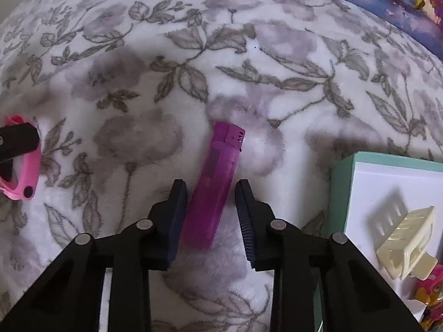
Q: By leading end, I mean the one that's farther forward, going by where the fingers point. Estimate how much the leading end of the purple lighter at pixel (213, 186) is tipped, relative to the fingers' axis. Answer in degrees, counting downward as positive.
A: -54
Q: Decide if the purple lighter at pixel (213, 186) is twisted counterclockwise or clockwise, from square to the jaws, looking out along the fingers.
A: clockwise
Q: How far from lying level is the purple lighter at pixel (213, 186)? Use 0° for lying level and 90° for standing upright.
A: 2°
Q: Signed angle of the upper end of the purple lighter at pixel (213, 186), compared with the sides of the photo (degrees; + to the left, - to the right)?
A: -17
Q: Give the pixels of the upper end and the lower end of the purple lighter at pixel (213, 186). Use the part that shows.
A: (232, 123) and (193, 249)
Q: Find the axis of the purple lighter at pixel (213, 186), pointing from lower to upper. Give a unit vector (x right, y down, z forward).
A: [0.28, -0.94, 0.21]
